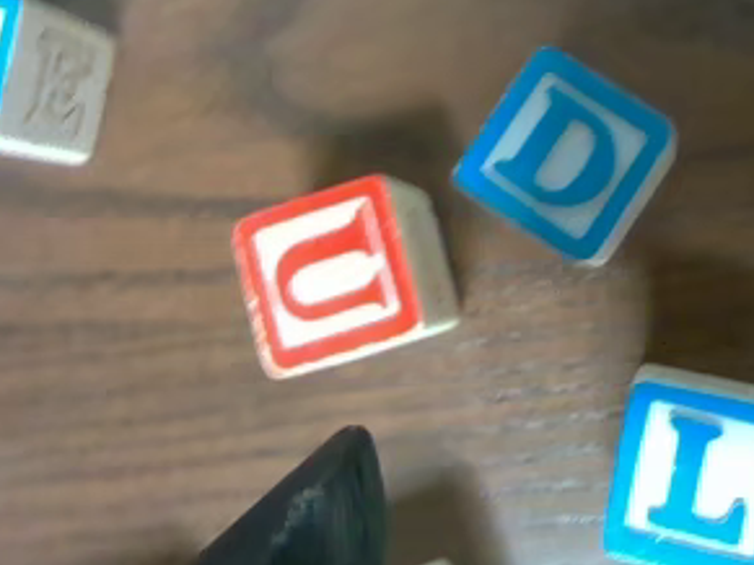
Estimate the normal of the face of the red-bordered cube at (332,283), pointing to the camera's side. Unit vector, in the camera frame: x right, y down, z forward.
x=-0.34, y=-0.02, z=-0.94
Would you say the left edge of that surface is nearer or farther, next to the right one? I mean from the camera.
Farther.
